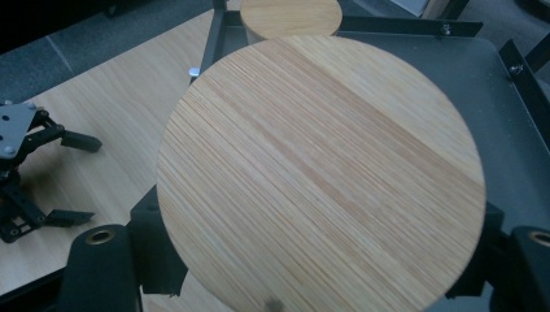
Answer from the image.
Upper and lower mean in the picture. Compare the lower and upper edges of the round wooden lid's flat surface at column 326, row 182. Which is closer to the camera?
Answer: the lower edge
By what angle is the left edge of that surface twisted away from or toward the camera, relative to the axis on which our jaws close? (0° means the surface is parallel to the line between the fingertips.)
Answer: 2 degrees away from the camera
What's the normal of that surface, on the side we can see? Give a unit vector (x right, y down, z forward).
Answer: x=-0.02, y=-0.32, z=-0.95
